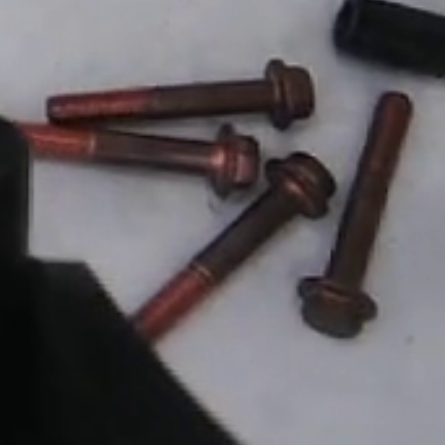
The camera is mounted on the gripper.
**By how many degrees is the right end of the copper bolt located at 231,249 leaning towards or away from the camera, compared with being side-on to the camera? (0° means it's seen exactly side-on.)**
Away from the camera by 21°.

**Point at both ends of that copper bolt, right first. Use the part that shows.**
322,163 and 141,334

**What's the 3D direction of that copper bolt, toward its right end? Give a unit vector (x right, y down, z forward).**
[0.68, -0.65, 0.36]

